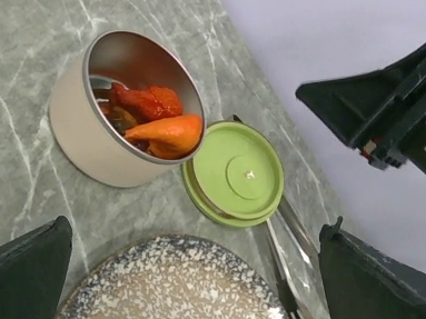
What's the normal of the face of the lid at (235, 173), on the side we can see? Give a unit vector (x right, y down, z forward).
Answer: [0.58, -0.40, -0.71]
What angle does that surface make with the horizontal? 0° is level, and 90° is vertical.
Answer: 9 degrees
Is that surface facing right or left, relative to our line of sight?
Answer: right
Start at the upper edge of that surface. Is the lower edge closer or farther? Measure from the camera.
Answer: closer
